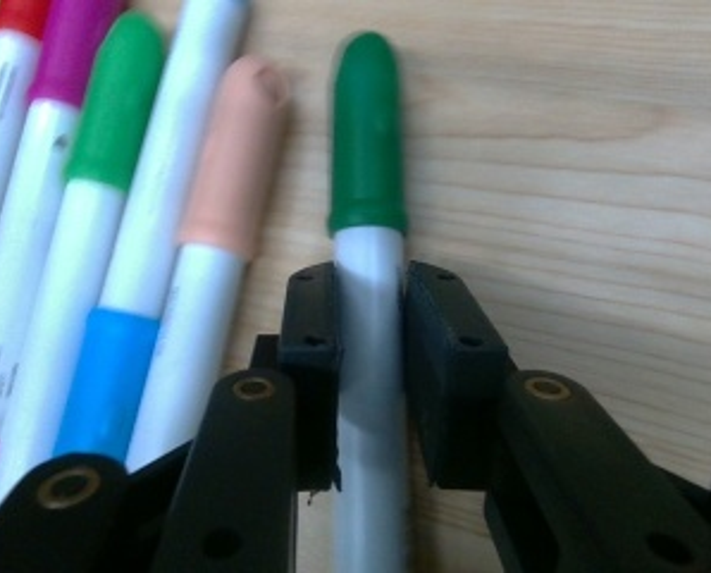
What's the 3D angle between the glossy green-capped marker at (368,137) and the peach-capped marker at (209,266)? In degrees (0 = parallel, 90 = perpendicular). 13 degrees
